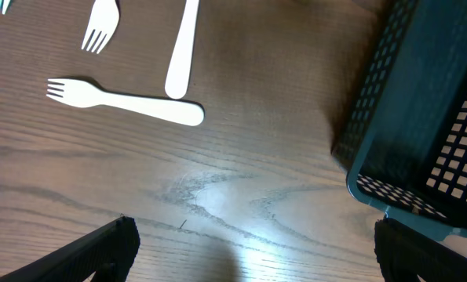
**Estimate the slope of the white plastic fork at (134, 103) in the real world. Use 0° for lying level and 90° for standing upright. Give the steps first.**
Ends: left (46, 89); right (204, 115)
Axis, right to left (right, down, forward): x=-0.99, y=-0.16, z=0.00
Up: x=-0.03, y=0.14, z=-0.99
Result: 1 deg

